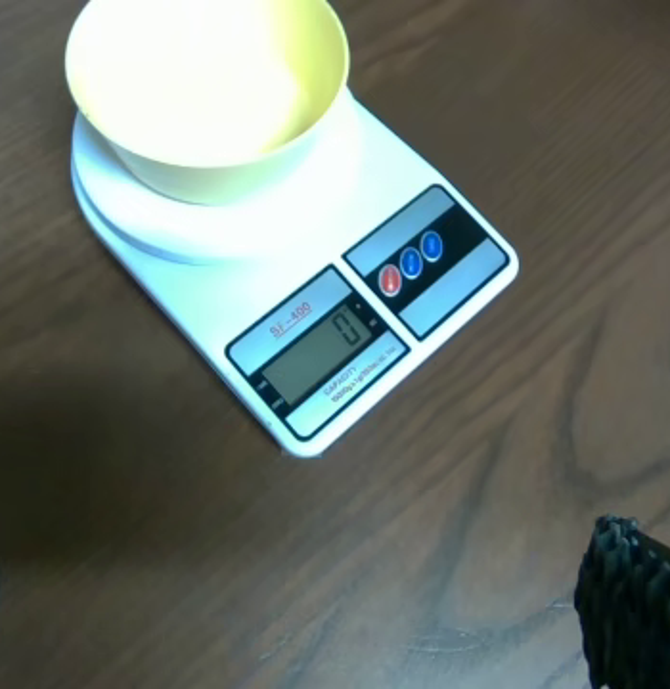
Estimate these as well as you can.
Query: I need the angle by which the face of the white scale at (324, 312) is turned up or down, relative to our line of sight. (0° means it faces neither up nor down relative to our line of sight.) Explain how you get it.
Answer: Normal (right, down, forward): [0.17, -0.31, -0.93]
Result: 21 degrees up
